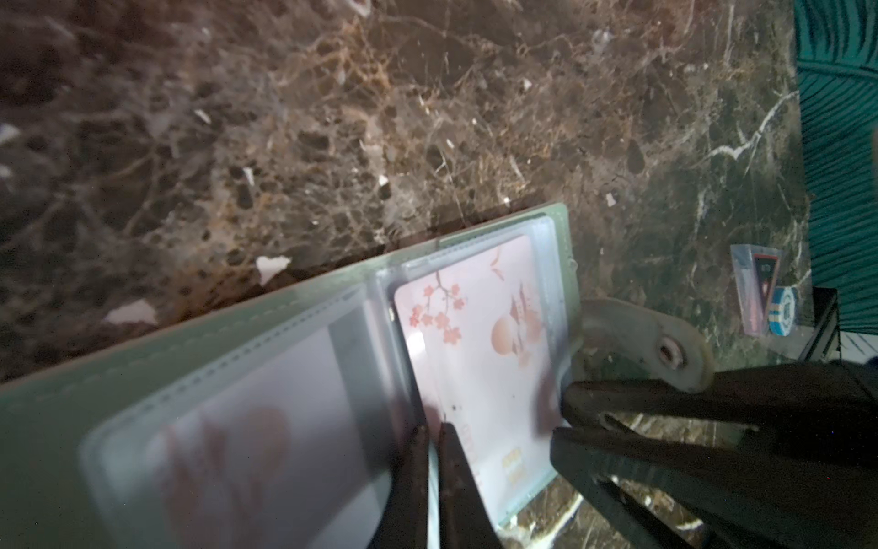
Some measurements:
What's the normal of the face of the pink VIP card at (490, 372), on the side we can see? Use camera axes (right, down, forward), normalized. (0.49, 0.05, -0.87)
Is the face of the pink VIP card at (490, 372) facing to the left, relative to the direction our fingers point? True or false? False
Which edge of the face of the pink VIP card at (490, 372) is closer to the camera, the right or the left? The left edge
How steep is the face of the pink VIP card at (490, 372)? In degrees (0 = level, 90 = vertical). 1 deg
